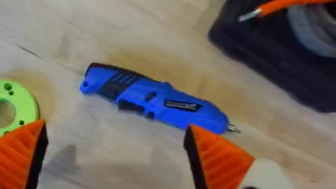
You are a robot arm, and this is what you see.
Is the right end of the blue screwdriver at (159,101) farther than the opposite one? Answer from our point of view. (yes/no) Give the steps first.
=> Ends: right (240,131); left (84,74)
Axis, left to right (right, down, forward): [0.92, 0.35, 0.18]
Result: Yes
